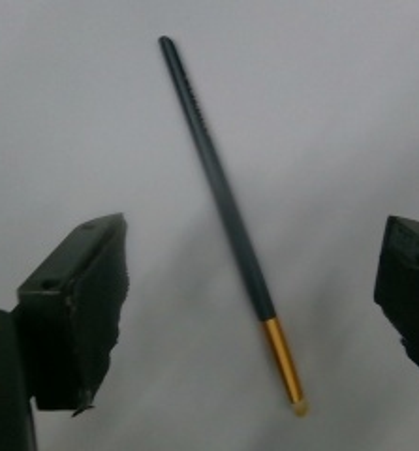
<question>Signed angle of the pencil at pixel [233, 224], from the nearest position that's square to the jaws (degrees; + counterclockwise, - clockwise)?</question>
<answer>21</answer>
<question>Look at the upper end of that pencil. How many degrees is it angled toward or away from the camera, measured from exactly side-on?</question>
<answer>Toward the camera by 7 degrees.</answer>
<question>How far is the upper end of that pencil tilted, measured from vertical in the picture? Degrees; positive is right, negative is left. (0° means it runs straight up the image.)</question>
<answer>-20</answer>
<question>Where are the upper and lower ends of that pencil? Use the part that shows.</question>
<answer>[164, 36] and [303, 414]</answer>
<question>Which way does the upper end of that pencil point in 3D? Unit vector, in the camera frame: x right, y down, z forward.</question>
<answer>x=-0.35, y=-0.93, z=-0.08</answer>
